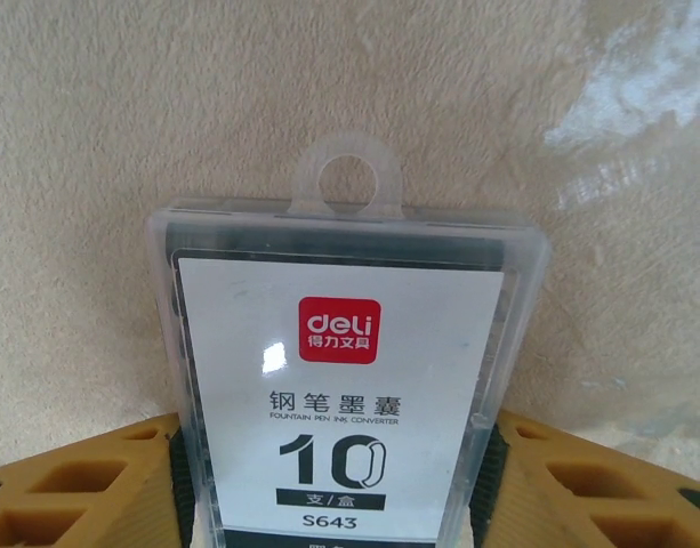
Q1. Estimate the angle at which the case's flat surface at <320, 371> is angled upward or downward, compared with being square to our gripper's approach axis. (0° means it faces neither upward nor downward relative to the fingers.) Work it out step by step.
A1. Normal (right, down, forward): (0.01, 0.45, -0.90)
Fingers: (-0.02, -0.46, 0.89)
Result: 1 deg up

